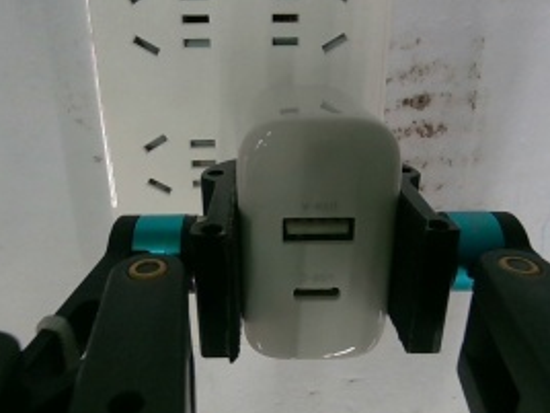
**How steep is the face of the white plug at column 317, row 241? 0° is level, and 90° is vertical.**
4 degrees.

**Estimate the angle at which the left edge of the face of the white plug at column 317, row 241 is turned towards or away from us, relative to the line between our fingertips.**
0 degrees.

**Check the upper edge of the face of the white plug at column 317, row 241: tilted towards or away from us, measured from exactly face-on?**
Towards.

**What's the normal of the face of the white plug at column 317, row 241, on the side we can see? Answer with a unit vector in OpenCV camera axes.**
(0.04, 0.30, -0.95)

